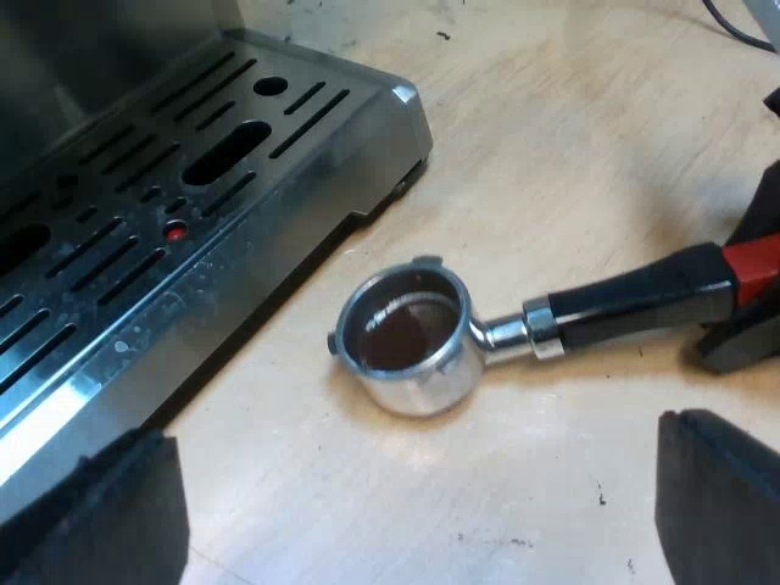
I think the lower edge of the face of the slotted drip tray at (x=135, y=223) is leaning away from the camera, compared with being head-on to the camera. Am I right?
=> Nope.
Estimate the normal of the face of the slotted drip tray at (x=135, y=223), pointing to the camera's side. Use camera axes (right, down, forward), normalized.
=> x=-0.04, y=-0.67, z=-0.74
